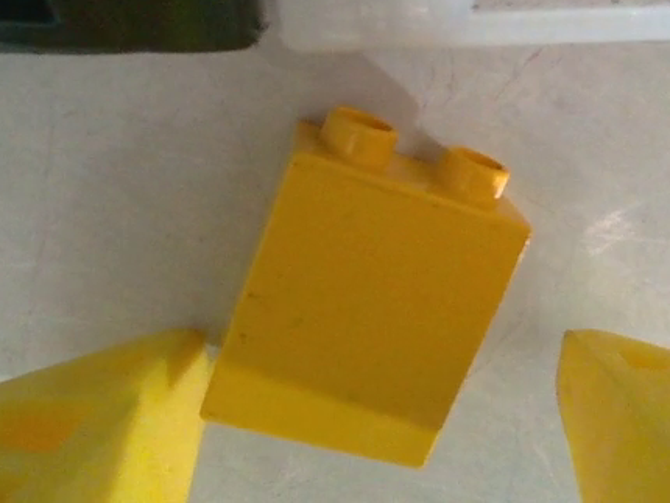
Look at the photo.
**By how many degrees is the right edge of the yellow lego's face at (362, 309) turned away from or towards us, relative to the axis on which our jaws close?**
Away from us by 6 deg

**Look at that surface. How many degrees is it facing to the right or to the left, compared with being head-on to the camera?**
To the right by 6 deg

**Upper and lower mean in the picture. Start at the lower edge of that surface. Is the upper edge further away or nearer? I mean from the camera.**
Nearer

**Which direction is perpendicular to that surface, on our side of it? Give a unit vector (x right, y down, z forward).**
[0.04, 0.45, -0.89]

